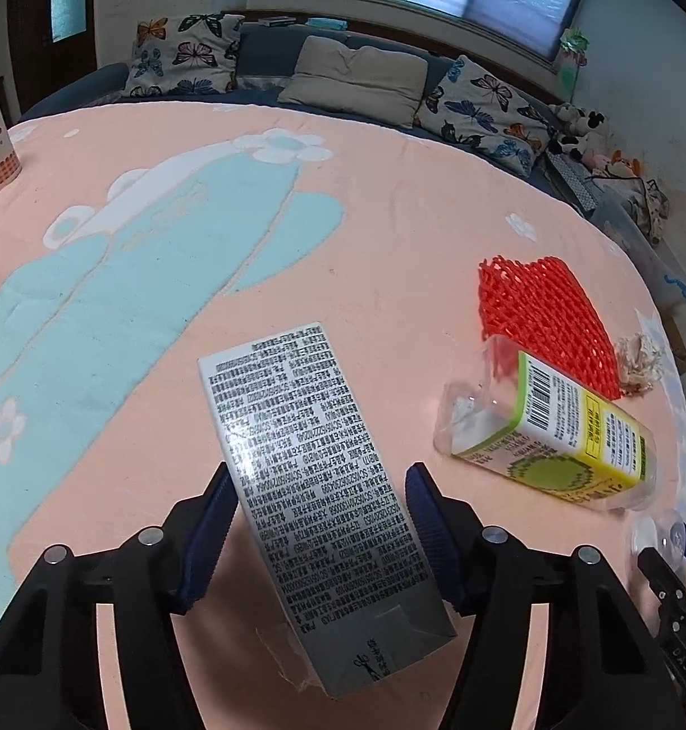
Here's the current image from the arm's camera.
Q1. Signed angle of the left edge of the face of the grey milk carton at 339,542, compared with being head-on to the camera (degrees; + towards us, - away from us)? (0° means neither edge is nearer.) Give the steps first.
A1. Normal (right, down, forward): x=0.15, y=-0.48, z=-0.87
Result: 8

